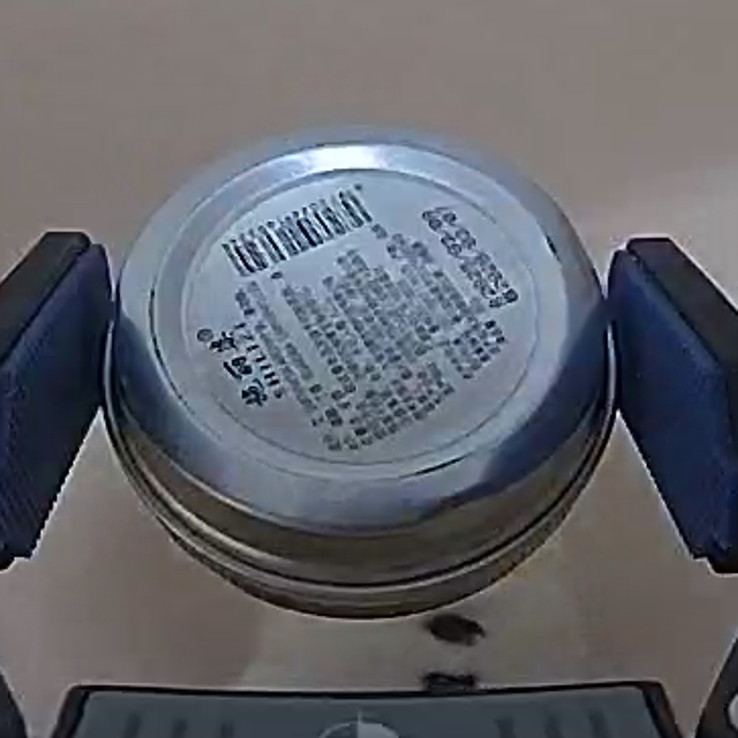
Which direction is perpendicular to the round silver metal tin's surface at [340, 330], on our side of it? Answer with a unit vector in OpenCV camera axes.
x=0.03, y=-0.41, z=-0.91
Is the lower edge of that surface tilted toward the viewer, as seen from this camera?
yes
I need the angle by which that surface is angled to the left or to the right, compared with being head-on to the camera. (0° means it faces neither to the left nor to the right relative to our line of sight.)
1 degree to the right
